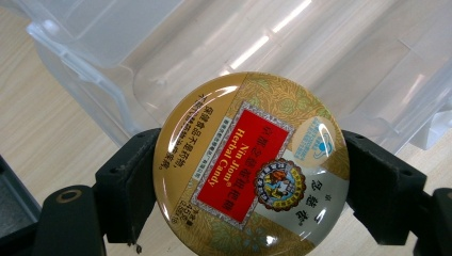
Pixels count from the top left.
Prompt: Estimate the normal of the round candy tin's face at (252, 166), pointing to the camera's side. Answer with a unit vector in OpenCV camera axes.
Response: x=-0.01, y=-0.07, z=-1.00

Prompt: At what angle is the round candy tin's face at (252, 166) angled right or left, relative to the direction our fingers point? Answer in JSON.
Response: {"direction": "none", "degrees": 0}

